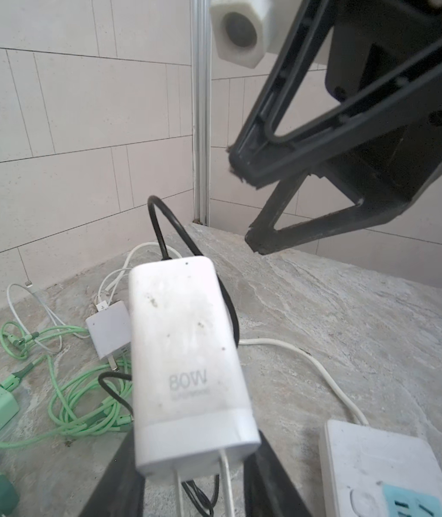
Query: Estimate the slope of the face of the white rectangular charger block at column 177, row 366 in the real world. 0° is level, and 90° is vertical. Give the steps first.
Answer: Normal (right, down, forward): (0.00, -0.62, -0.78)
Up: (0.02, -0.90, -0.44)
Result: 26°.
